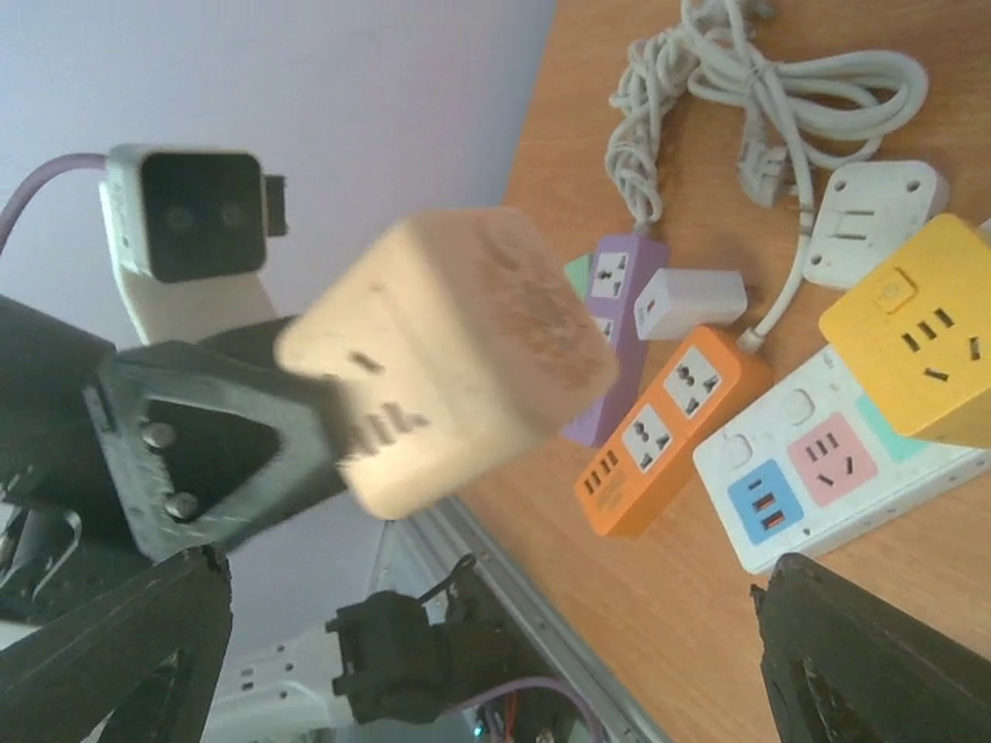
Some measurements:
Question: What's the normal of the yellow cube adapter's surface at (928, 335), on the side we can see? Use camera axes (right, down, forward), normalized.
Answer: (-0.87, -0.13, -0.47)

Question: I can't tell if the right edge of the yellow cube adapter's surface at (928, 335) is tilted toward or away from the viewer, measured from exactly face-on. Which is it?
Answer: Toward.

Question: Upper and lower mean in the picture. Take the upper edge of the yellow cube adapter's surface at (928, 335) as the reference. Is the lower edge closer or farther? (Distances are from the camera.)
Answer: Closer.

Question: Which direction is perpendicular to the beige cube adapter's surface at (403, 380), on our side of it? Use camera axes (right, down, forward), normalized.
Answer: (-0.49, 0.24, -0.84)

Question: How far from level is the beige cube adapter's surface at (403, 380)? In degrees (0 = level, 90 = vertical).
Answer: 37 deg.

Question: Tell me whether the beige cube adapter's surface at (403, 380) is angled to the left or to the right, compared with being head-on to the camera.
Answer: Left.

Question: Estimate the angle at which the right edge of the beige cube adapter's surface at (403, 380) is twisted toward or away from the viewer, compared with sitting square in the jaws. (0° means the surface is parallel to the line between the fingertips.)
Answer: Toward by 29 deg.

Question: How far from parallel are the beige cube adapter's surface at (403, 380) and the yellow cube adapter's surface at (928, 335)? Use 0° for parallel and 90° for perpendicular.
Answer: 37 deg.

